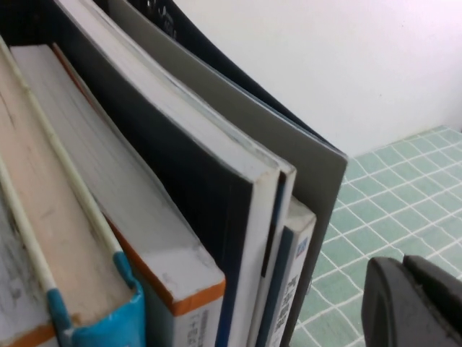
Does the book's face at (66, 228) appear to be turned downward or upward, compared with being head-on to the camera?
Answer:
up
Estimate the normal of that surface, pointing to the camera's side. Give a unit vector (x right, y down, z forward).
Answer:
[0.20, -0.81, -0.55]
